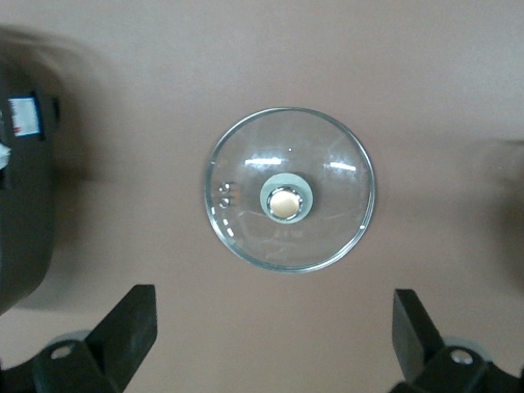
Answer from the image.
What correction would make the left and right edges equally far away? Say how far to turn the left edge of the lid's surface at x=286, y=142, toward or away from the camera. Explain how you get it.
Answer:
Normal (right, down, forward): x=-0.13, y=0.26, z=-0.96
Result: turn it 4° toward the camera
